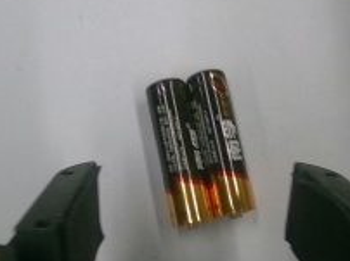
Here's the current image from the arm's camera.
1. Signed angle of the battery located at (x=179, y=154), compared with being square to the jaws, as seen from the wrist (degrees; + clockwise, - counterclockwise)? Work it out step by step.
Ends: upper (x=164, y=79); lower (x=194, y=227)
Axis, lower to upper (right, down, forward): [-0.20, -0.95, 0.23]
Fingers: [-0.03, -0.18, 0.98]
Result: -12
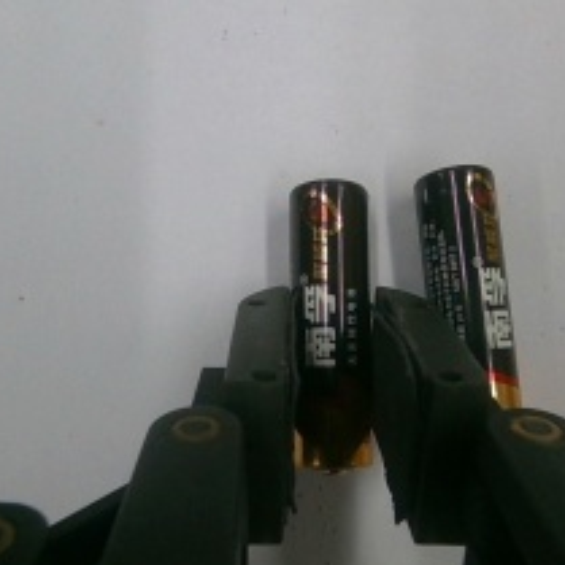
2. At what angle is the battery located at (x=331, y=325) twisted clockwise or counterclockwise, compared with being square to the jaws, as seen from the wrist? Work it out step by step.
Ends: upper (x=323, y=179); lower (x=339, y=471)
Axis, lower to upper (right, down, forward): [-0.05, -0.99, 0.10]
Fingers: [0.00, -0.24, 0.97]
Result: CCW by 3 deg.
